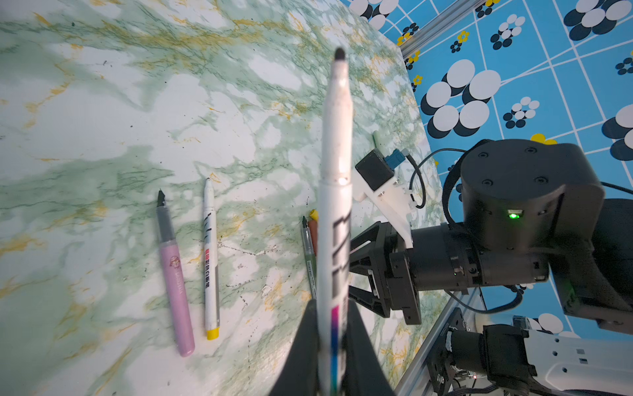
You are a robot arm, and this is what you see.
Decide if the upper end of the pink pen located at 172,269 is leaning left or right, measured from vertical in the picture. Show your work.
Ends: upper 159,190; lower 187,356
Result: Left.
